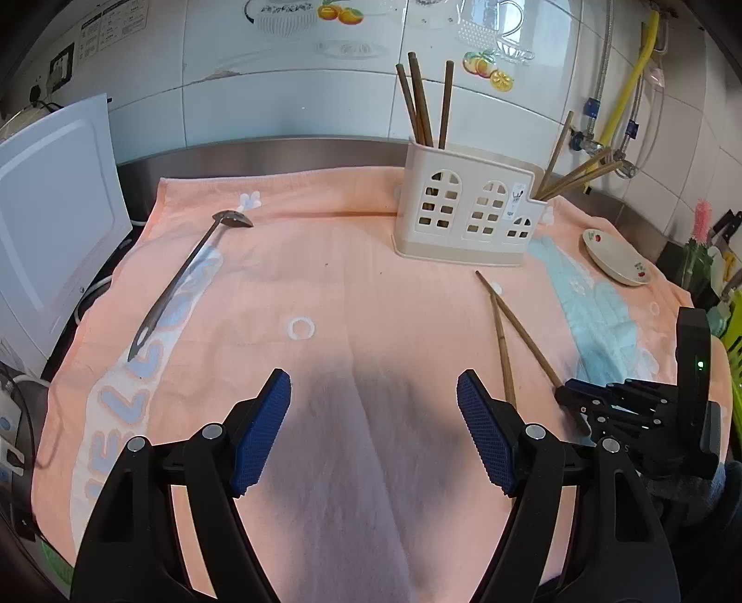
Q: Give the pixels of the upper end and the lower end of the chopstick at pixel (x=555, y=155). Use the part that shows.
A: (x=572, y=111) and (x=536, y=199)
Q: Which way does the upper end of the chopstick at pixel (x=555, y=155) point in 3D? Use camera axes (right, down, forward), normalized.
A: (0.31, -0.79, -0.53)
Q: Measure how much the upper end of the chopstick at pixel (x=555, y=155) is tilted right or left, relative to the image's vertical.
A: 22 deg right
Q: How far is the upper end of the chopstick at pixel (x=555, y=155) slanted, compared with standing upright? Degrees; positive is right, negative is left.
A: 3
